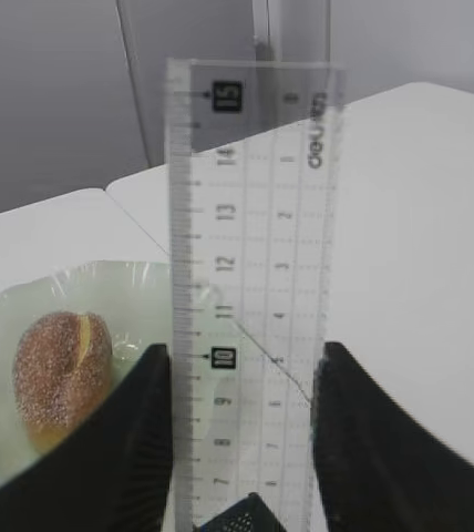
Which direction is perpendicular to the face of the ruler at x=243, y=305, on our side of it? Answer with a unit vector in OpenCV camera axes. x=0.01, y=0.34, z=-0.94
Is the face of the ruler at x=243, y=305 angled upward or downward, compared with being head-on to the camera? Down
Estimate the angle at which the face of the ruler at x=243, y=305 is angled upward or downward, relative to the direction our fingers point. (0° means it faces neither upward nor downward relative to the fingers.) 7° up
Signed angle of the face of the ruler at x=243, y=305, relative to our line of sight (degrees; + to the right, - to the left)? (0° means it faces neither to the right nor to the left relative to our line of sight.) 1
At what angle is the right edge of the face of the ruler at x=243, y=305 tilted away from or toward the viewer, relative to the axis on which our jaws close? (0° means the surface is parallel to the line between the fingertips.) 0°
